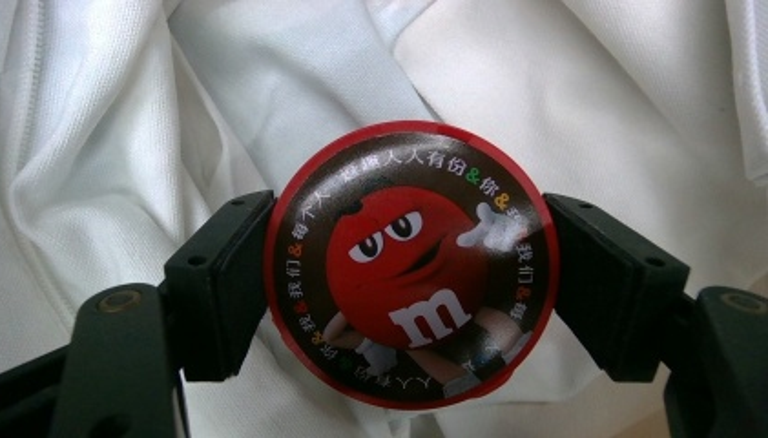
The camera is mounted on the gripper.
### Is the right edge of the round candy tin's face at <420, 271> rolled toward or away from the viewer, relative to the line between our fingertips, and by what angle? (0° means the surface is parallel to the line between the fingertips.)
2° toward the viewer.

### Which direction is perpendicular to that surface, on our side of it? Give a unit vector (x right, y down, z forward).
x=-0.03, y=0.06, z=-1.00

